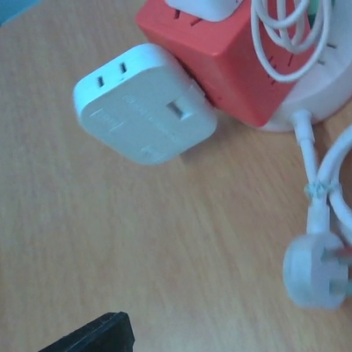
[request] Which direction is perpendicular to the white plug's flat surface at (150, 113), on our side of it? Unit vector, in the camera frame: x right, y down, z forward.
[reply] x=0.24, y=0.79, z=-0.57
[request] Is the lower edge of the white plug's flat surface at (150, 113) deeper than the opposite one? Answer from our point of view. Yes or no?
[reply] yes
